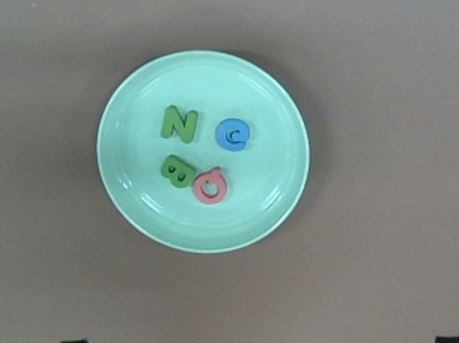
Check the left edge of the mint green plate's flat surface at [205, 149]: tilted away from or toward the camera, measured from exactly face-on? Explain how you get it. Normal (right, down, forward): x=-0.11, y=0.30, z=-0.95
Result: Away from the camera
